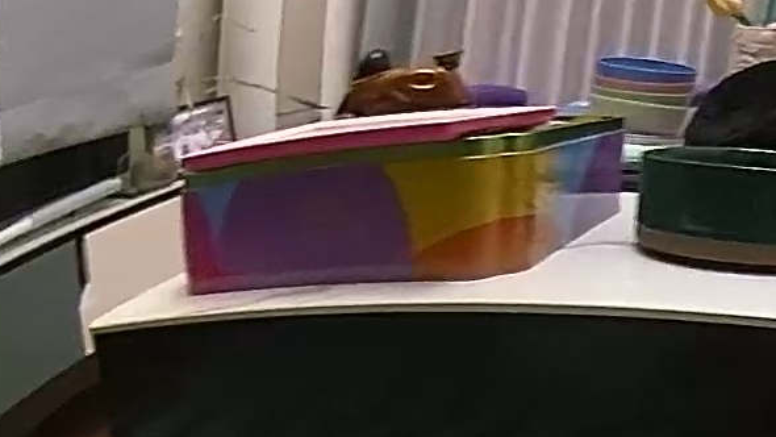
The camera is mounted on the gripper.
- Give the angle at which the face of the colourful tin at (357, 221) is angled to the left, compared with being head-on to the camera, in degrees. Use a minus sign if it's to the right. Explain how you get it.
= Normal (right, down, forward): x=-0.48, y=0.19, z=-0.86
Result: 31
